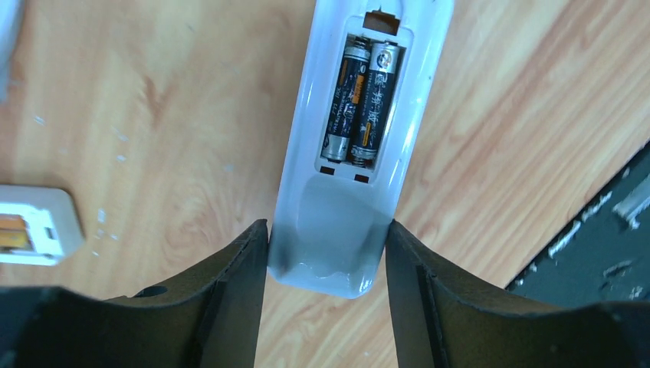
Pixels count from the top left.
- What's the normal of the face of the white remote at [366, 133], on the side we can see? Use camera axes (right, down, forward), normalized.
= [-0.03, 0.25, -0.97]
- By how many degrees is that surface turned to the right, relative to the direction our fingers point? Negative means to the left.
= -1
